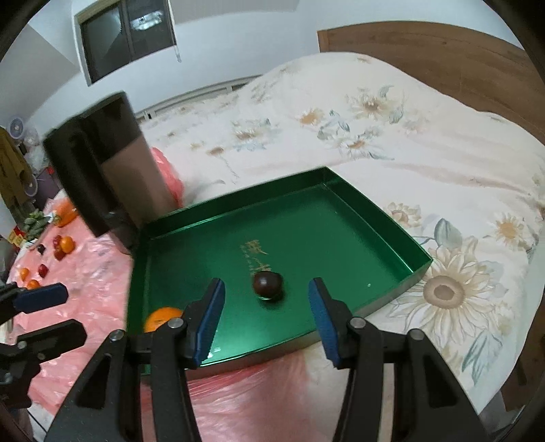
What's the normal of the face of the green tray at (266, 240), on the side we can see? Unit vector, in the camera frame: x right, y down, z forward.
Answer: (-0.12, -0.75, -0.65)
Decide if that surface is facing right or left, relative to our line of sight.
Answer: Left
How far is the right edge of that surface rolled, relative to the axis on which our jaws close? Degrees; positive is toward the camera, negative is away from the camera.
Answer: 8
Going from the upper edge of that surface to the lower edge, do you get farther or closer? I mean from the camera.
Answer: Closer
